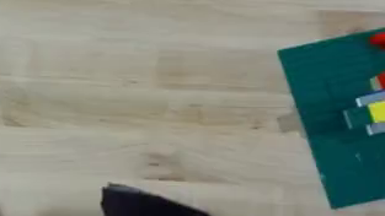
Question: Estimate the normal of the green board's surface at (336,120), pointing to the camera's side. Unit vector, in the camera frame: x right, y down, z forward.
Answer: [0.31, -0.29, -0.90]

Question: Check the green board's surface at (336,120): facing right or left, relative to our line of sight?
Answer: right

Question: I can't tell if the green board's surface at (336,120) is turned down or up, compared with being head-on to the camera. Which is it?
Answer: up

